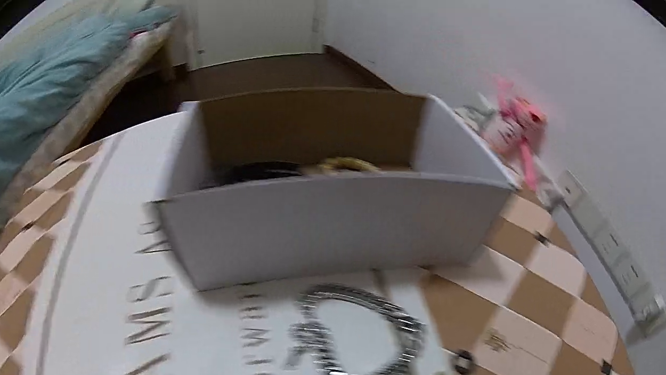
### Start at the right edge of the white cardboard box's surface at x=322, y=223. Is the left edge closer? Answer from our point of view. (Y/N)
Y

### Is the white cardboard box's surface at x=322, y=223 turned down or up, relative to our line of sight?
down

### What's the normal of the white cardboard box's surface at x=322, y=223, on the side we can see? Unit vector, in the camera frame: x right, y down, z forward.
x=0.19, y=0.62, z=-0.76

